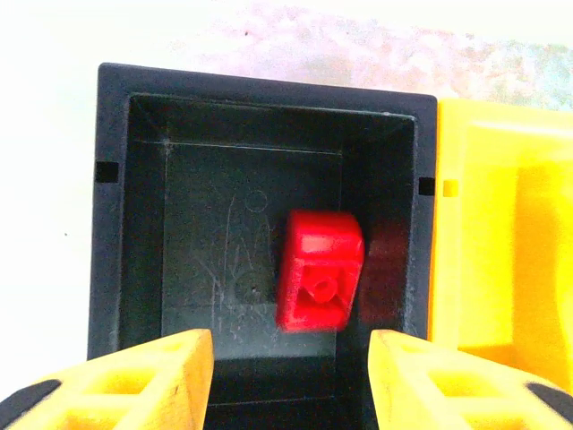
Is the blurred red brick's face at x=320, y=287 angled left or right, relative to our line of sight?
right
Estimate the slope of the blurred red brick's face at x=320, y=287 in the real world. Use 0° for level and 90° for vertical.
19 deg
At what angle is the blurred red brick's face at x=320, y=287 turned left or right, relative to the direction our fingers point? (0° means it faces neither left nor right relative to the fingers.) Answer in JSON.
{"direction": "right", "degrees": 16}
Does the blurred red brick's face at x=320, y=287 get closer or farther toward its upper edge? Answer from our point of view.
closer
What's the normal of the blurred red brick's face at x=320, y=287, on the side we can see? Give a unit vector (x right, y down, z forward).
x=0.25, y=0.34, z=-0.91
